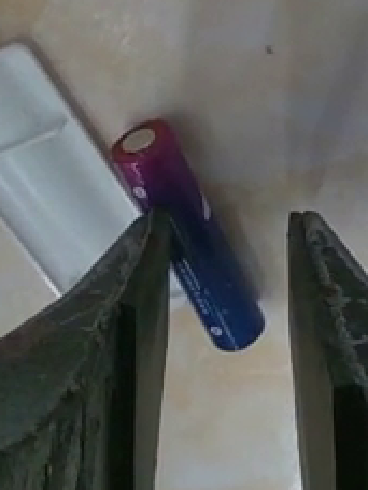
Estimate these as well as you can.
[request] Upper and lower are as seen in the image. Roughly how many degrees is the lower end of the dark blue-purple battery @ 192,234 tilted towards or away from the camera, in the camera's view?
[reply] 32 deg away from the camera
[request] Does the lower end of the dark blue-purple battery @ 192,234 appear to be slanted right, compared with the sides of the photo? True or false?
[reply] true
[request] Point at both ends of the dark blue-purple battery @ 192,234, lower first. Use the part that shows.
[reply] 247,346 and 138,125
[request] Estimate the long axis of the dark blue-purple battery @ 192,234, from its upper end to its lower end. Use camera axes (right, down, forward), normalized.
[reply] x=0.39, y=0.76, z=0.52
